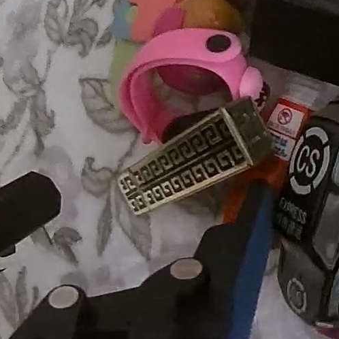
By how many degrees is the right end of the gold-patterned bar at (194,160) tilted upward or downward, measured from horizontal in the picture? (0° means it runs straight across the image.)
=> 28° upward
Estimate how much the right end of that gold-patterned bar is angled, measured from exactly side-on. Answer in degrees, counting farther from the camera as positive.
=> -52
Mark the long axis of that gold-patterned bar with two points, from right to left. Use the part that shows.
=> (265,122) and (123,198)
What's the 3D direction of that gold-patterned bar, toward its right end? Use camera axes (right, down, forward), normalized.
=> x=0.53, y=-0.29, z=-0.80
